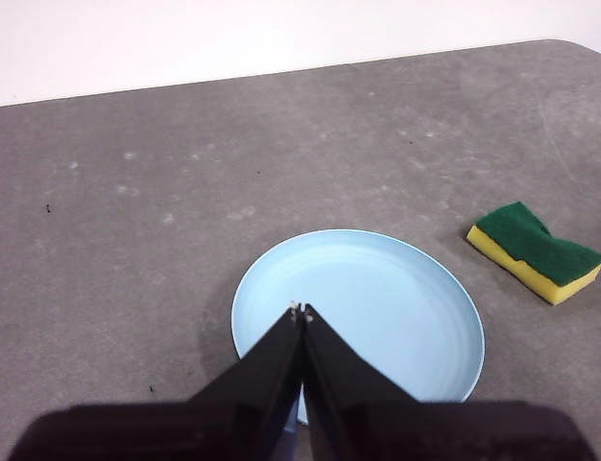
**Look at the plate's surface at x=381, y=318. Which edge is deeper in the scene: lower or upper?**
the upper edge

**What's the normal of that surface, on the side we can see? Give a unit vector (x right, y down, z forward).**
(0.04, -0.73, -0.68)

